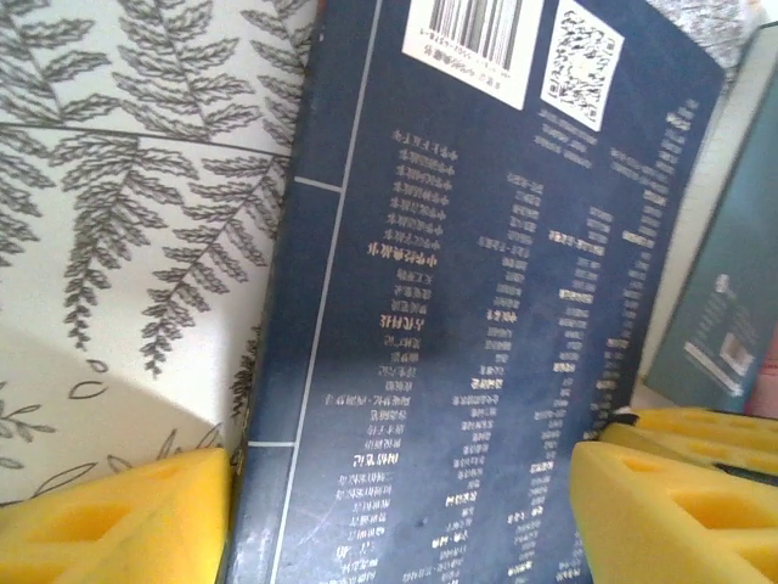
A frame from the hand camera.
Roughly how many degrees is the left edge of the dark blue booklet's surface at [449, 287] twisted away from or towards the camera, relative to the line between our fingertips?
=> 32° towards
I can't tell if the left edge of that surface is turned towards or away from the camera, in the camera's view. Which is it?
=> Towards
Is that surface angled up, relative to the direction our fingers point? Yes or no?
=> Yes
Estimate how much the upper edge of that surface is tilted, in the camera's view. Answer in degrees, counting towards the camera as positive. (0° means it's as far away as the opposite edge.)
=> 10
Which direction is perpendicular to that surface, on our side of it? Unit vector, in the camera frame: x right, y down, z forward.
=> x=0.52, y=0.14, z=-0.84
